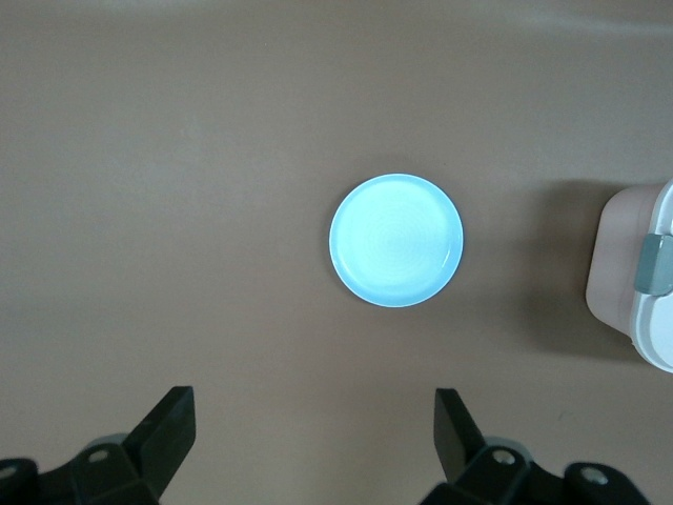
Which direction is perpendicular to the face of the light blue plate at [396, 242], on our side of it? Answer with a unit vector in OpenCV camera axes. [0.00, 0.12, -0.99]
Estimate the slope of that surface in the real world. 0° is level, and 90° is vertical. 0 deg.
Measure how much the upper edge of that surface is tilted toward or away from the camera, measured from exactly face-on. Toward by 5 deg.
